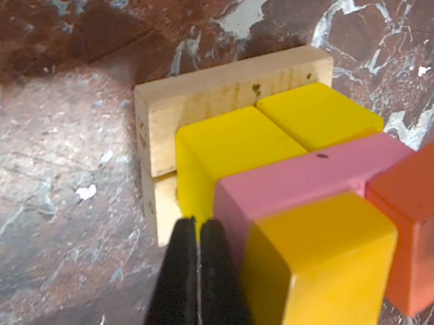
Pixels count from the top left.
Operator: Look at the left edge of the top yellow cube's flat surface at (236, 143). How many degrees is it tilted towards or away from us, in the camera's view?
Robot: 0 degrees
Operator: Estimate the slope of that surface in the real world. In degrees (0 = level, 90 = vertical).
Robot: 89 degrees
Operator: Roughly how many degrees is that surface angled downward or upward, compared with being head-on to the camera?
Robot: 55 degrees upward
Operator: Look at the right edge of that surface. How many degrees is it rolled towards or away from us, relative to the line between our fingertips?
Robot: 2 degrees towards us
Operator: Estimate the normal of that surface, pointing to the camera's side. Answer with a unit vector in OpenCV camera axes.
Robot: [-0.02, -0.79, -0.61]
